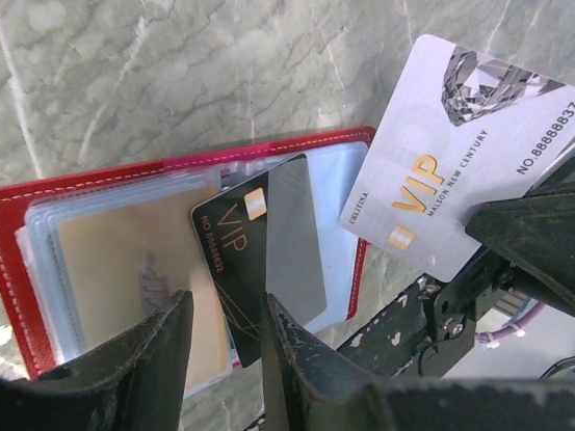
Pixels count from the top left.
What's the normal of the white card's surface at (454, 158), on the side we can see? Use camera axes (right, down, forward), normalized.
[-0.52, 0.49, -0.70]
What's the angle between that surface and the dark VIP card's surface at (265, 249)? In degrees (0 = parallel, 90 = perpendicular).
72°.
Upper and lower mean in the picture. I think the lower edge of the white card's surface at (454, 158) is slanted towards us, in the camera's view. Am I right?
Nope.
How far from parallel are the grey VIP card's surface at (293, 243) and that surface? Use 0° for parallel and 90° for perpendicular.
74°.
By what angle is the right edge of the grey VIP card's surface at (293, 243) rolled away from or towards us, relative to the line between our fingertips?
Away from us by 37°.
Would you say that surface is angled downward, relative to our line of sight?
Yep.
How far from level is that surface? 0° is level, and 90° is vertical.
5°.
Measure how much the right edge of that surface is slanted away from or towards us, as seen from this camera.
Away from us by 45°.
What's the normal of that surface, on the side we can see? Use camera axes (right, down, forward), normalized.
[0.66, 0.28, -0.70]
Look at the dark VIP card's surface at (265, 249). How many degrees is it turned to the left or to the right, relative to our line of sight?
To the right by 40°.
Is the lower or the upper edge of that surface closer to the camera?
The upper edge.
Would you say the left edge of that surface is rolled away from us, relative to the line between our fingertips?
Nope.
